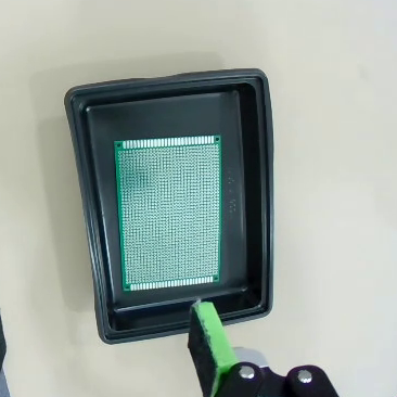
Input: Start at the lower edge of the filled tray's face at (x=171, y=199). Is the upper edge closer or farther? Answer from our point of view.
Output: closer
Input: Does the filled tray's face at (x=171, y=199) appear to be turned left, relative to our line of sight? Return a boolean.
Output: false
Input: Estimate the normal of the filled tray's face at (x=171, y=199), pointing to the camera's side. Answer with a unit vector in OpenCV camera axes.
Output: (0.27, 0.26, -0.93)
